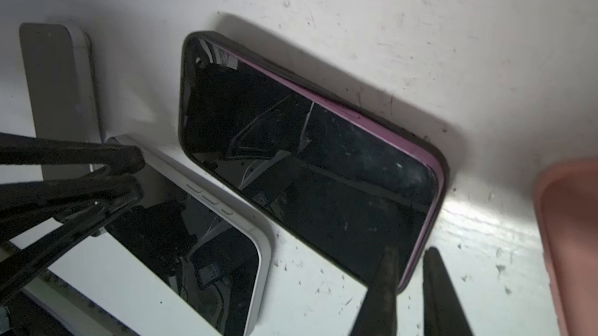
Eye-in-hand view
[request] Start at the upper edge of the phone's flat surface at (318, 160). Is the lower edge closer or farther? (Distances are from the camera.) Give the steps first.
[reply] Normal (right, down, forward): [-0.65, 0.35, -0.68]
Result: farther
